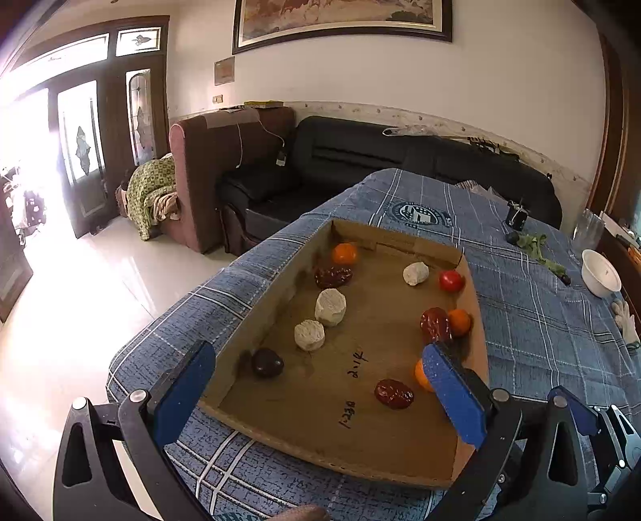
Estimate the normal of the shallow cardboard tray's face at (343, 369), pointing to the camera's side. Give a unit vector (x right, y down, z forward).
(0.07, -0.82, -0.57)

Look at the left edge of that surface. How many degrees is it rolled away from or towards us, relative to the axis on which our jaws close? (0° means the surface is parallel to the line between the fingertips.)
towards by 3°

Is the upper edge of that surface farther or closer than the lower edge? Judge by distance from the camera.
farther

